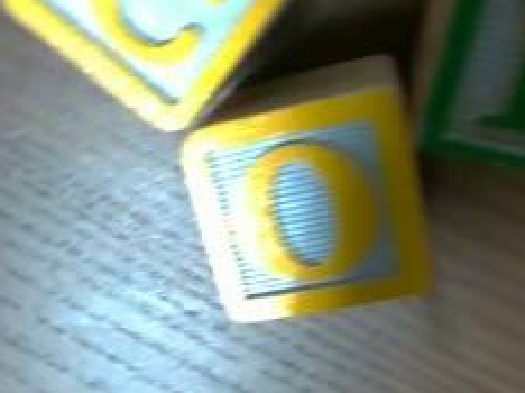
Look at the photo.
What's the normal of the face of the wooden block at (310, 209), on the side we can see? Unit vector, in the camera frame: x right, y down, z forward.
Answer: (-0.13, 0.36, -0.92)
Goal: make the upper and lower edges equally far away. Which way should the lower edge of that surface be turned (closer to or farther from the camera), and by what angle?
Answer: turn it 22° closer to the camera
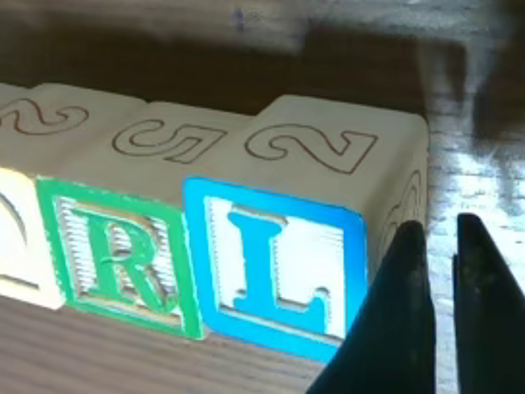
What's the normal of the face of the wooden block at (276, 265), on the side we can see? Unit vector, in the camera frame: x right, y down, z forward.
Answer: (-0.46, 0.48, -0.74)
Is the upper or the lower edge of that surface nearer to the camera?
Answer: the upper edge
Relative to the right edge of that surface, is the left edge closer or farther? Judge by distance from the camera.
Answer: farther
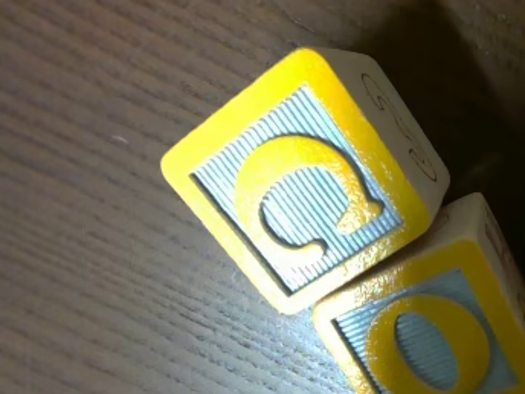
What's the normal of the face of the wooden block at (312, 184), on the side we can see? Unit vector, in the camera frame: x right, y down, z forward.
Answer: (-0.42, 0.21, -0.88)
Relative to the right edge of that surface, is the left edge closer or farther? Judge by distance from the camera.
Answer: farther
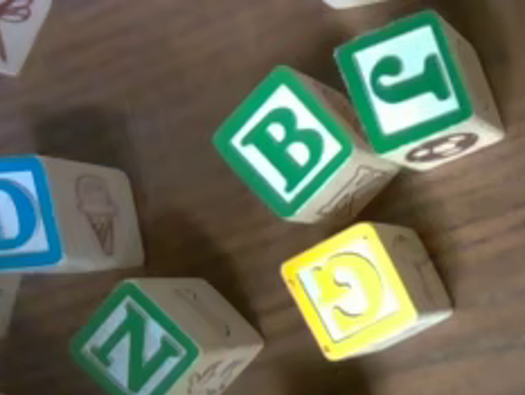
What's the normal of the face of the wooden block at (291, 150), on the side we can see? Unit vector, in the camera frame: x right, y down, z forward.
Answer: (-0.53, -0.07, -0.84)
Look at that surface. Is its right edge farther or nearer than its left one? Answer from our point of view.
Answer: nearer
